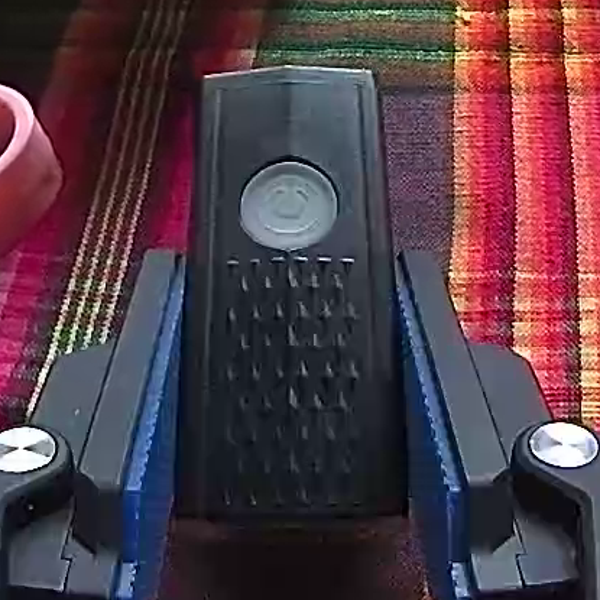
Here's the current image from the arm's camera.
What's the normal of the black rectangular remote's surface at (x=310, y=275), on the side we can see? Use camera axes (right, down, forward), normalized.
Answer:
[-0.04, -0.35, -0.94]
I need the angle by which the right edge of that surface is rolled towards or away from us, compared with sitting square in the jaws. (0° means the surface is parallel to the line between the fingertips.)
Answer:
towards by 4°
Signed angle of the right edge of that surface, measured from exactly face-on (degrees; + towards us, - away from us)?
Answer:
2
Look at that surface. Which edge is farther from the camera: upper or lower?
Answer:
upper
